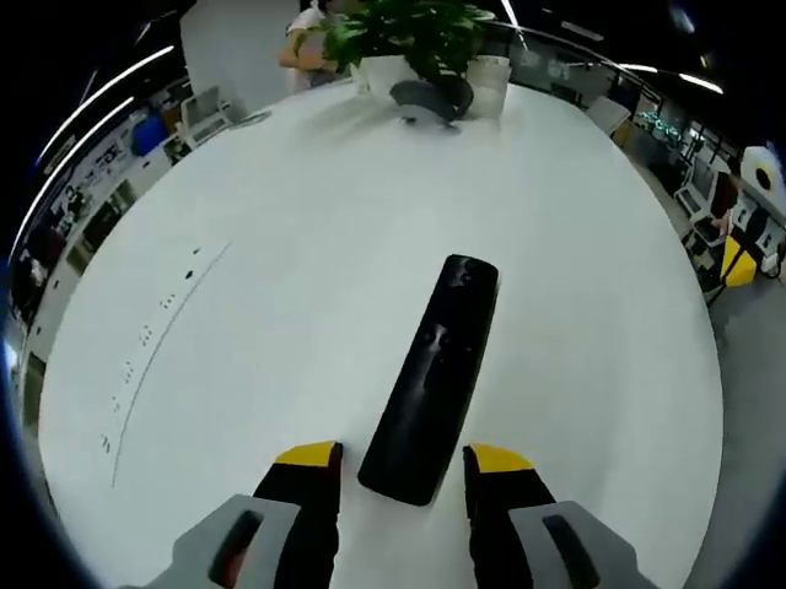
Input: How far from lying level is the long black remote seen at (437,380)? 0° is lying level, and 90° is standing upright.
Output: 1 degree.
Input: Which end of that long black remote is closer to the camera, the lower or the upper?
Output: The lower end.
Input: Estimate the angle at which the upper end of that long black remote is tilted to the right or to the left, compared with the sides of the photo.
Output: 20 degrees to the right.
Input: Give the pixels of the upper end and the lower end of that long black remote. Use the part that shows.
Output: (477,259) and (389,497)
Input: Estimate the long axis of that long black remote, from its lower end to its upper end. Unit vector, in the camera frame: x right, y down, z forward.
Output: [0.39, -0.78, 0.49]
